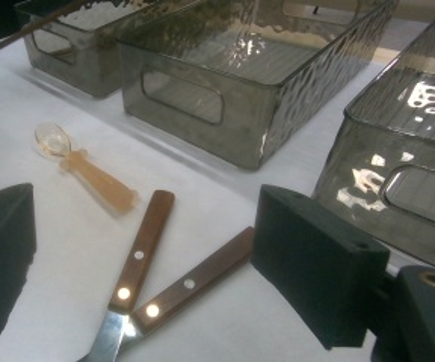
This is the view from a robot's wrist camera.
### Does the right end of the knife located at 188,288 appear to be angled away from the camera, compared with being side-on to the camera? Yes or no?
Yes

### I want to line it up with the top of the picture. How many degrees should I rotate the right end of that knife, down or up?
Turn it 37 degrees down

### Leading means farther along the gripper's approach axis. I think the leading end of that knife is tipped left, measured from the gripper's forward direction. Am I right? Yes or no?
No

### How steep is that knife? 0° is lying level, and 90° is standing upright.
1 degree

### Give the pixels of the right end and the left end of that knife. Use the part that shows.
258,234 and 116,343

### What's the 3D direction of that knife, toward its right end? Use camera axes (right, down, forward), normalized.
[0.68, -0.46, 0.57]

